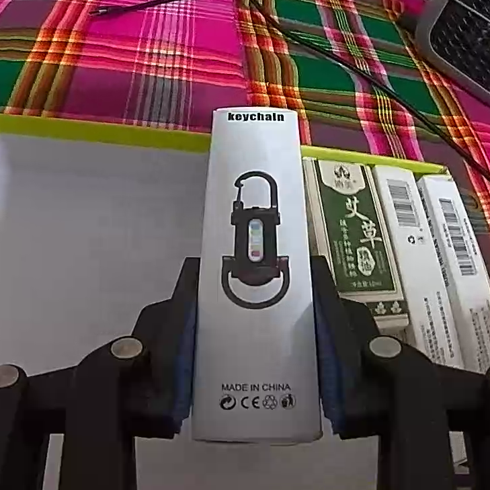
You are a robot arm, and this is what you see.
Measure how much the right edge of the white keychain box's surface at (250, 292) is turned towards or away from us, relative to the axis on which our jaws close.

0 degrees.

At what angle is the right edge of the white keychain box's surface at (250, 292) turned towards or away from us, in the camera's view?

0 degrees.

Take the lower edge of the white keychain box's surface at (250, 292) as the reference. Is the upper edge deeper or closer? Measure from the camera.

Deeper.

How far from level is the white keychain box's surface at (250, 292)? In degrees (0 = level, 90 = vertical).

14 degrees.

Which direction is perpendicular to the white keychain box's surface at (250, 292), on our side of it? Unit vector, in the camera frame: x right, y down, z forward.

x=0.00, y=-0.45, z=-0.89

